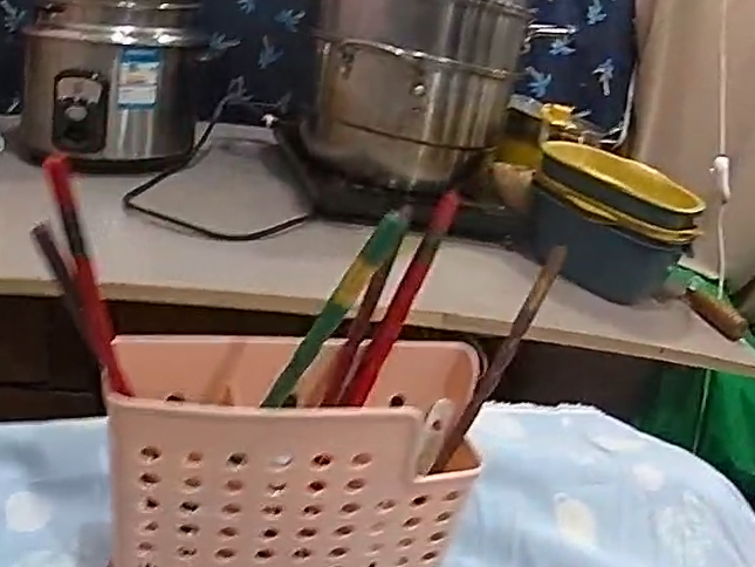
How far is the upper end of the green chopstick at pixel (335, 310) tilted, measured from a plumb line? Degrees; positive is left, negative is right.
-21
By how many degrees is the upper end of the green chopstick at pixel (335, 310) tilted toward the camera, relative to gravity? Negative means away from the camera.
-6
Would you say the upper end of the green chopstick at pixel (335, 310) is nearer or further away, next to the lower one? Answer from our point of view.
nearer
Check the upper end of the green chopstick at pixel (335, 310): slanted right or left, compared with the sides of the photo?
right
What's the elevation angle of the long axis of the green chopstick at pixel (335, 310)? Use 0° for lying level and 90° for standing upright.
68 degrees
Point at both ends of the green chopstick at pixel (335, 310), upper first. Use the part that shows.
(402, 211) and (267, 409)
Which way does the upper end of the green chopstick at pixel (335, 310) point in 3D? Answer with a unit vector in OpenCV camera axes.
(0.55, -0.79, -0.28)
